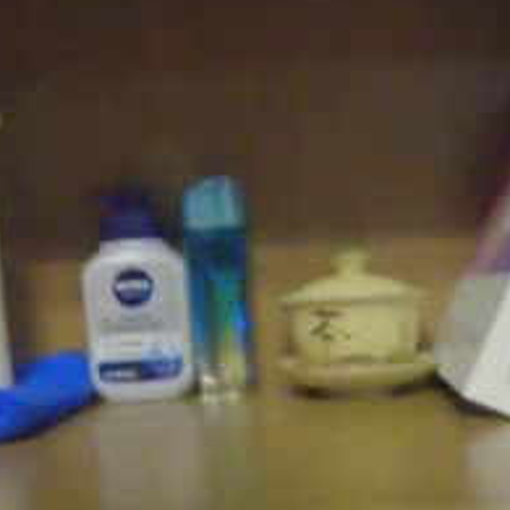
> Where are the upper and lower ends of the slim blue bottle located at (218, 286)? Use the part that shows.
(208, 174) and (229, 399)
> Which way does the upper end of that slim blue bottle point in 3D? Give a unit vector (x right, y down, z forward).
x=-0.07, y=-1.00, z=-0.06
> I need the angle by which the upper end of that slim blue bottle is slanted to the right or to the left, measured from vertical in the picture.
Left by 5 degrees
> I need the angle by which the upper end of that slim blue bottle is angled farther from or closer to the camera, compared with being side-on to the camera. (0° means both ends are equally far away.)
Closer by 6 degrees
